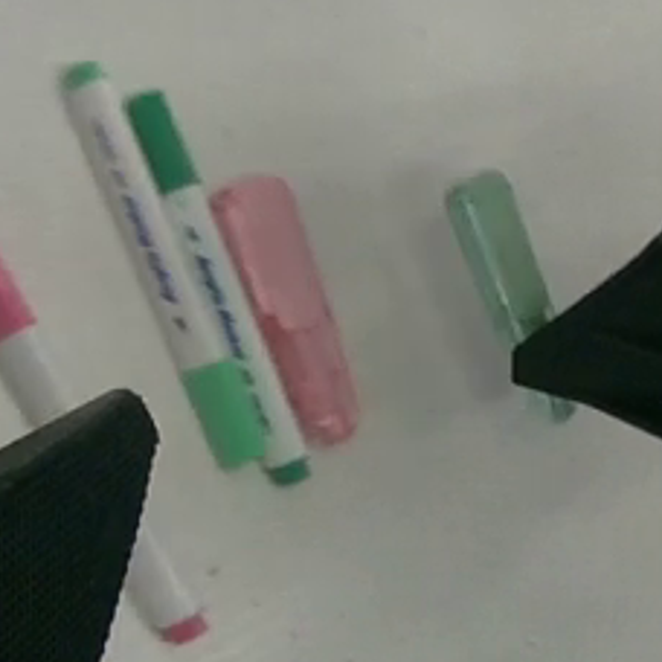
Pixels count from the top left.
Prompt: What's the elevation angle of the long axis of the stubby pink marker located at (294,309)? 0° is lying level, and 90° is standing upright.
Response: 3°

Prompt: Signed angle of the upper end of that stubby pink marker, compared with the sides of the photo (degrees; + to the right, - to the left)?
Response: -18

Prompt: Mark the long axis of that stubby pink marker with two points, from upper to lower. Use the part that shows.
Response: (251,175) and (338,442)

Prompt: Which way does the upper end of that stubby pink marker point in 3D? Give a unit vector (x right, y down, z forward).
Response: [-0.31, -0.95, -0.01]

